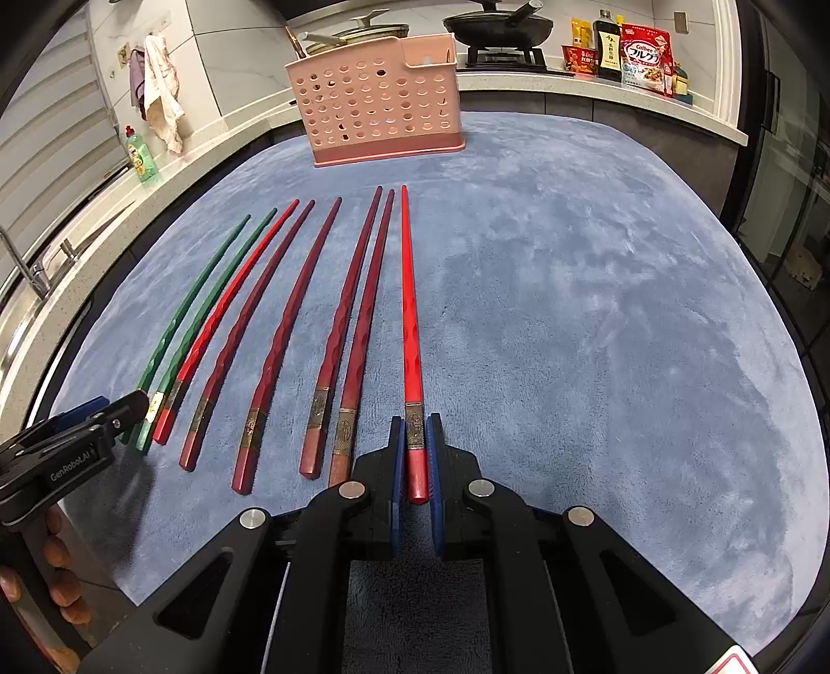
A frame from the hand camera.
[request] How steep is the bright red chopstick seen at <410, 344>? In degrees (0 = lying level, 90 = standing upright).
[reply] 1 deg
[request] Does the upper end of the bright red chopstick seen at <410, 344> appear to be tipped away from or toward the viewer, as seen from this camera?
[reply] Away from the viewer
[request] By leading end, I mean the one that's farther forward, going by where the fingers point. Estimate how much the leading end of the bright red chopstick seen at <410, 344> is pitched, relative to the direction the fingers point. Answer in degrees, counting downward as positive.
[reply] -37
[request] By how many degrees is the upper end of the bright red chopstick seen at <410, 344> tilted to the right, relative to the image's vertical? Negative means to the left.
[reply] -3
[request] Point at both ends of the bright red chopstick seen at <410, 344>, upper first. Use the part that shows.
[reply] <404, 185> and <418, 504>
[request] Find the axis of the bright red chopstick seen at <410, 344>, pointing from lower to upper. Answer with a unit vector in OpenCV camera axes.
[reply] x=-0.04, y=-0.77, z=0.64
